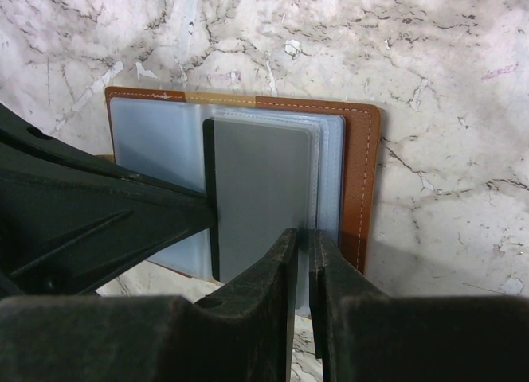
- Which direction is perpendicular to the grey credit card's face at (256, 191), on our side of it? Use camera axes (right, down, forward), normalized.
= x=-0.56, y=0.23, z=-0.80
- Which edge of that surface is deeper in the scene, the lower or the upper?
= the lower edge
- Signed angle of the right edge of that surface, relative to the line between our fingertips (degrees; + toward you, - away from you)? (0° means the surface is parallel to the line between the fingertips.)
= 26
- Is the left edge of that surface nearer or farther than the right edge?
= farther
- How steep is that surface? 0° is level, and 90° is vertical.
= 3°
